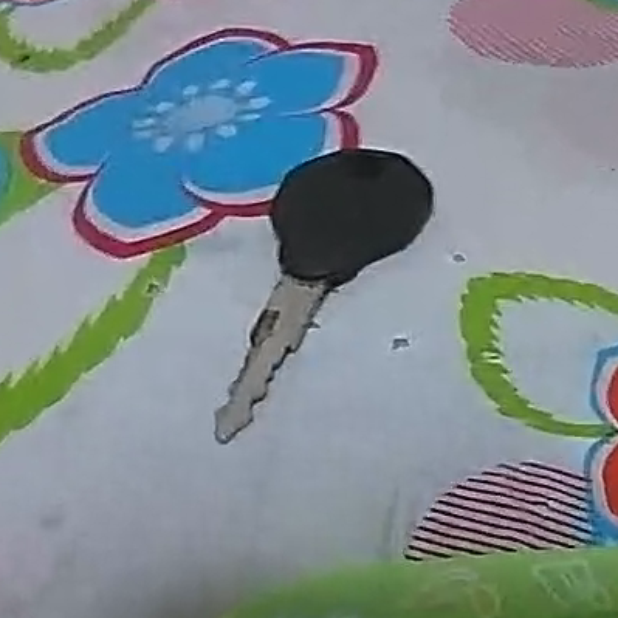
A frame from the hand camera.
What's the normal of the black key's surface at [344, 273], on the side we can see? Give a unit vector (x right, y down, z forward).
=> x=-0.15, y=-0.69, z=-0.71
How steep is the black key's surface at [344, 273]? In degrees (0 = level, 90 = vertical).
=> 3 degrees
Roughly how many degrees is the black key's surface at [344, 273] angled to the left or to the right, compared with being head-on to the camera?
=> 10 degrees left
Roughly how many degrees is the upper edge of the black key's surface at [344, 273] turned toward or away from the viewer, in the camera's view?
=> 46 degrees away
